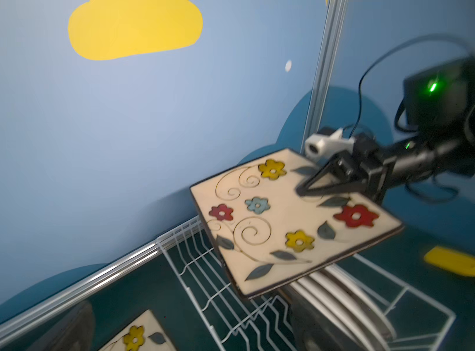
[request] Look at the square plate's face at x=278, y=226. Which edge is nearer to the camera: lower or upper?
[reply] Lower
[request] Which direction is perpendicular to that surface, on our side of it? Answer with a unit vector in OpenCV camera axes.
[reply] x=-0.09, y=-0.78, z=-0.62
